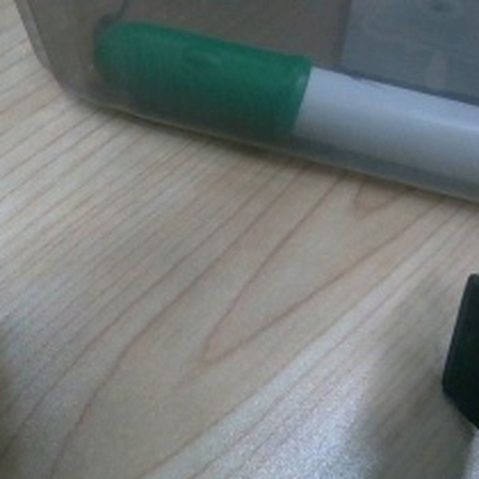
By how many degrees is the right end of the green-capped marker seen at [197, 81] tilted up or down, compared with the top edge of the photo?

16° down

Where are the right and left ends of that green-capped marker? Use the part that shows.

[298, 111] and [95, 52]

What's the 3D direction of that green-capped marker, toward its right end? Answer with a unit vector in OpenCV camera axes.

x=0.95, y=0.32, z=0.03

